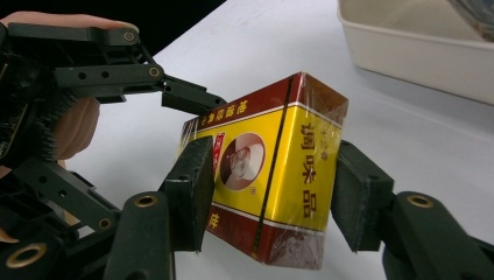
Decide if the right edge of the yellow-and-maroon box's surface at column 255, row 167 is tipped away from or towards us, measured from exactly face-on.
towards us

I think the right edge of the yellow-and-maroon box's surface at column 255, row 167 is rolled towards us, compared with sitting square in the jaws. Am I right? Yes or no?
yes

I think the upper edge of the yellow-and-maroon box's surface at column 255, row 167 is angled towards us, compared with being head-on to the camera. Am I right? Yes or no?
no

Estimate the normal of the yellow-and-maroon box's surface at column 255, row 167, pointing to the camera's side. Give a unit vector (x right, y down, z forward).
(-0.79, -0.27, -0.54)

